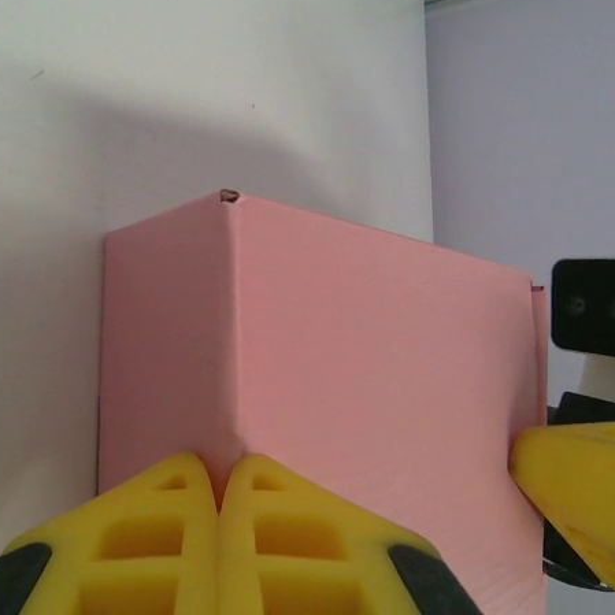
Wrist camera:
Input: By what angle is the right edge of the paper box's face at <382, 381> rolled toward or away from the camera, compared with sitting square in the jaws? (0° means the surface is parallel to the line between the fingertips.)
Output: 44° away
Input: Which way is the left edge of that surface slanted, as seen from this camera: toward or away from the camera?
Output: toward
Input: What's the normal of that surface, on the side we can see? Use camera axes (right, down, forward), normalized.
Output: [0.79, -0.04, -0.62]
